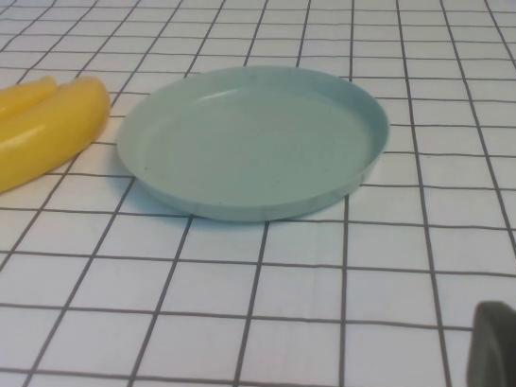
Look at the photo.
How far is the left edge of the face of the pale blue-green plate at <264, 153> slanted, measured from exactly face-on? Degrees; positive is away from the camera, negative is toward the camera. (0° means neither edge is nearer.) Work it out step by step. Normal (right, down, forward): (-0.06, -0.79, -0.61)
Result: 5
